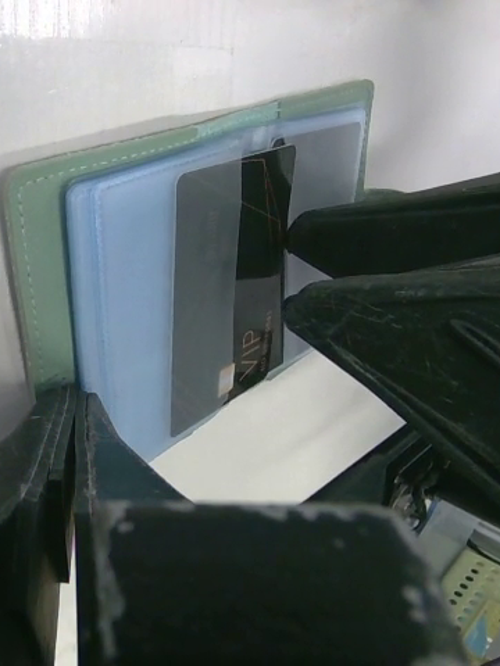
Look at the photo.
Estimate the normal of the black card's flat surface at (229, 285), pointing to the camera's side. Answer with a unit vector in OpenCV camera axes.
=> x=0.80, y=0.31, z=-0.52
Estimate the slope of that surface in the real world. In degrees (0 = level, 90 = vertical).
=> 1 degree
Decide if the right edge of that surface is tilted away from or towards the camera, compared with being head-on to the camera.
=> away
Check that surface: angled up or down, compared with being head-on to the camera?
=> down
